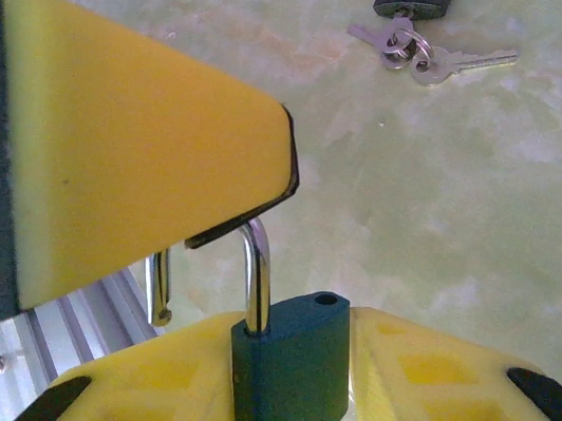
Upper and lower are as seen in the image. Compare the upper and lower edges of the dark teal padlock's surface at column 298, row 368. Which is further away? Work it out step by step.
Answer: Normal (right, down, forward): x=0.52, y=0.13, z=-0.85
Result: The lower edge
